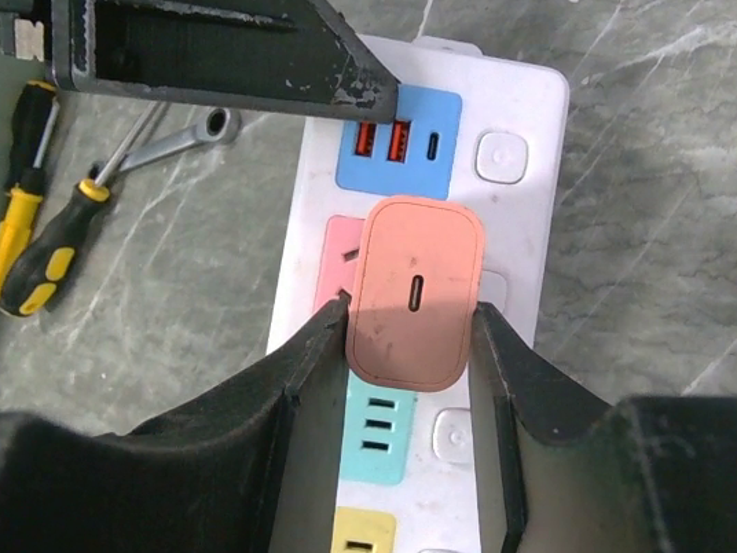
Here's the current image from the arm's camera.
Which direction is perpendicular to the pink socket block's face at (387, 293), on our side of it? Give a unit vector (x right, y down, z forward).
[-0.03, 0.04, -1.00]
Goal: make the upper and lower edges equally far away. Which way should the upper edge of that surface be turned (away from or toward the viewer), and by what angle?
Turn it away from the viewer by 4 degrees
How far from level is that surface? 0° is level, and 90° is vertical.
38 degrees
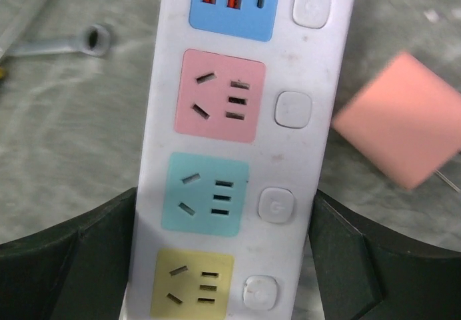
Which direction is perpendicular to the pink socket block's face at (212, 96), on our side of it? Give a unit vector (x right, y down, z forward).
[0.04, 0.13, -0.99]
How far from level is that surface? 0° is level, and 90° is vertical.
25 degrees
